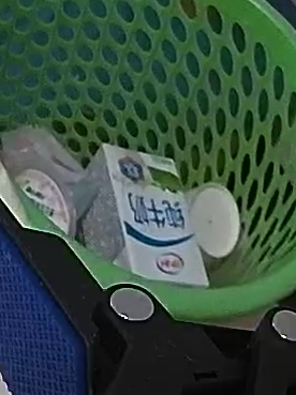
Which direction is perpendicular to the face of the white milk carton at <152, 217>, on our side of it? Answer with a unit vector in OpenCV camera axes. [0.54, -0.63, -0.56]
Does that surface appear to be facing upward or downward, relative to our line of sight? up
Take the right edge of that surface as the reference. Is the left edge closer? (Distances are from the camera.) yes
